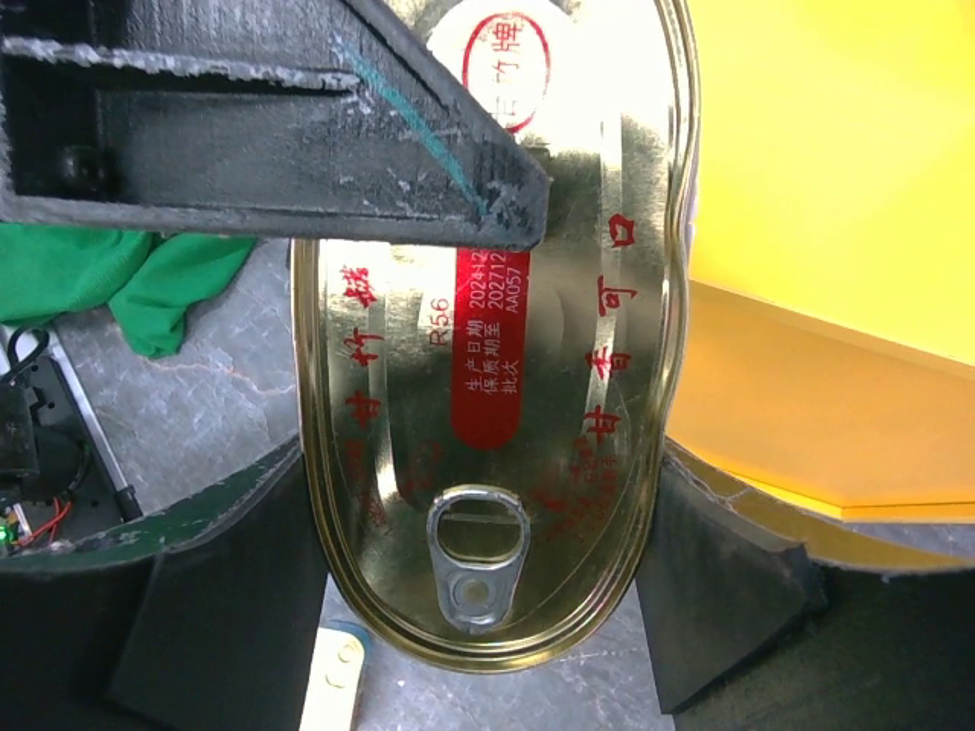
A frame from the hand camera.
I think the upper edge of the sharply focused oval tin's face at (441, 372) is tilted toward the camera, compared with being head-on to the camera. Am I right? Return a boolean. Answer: true
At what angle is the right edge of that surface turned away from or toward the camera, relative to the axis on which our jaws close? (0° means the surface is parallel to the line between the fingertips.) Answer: 1° toward the camera
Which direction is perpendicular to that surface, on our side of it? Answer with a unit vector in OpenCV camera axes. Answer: [0.00, 0.19, -0.98]
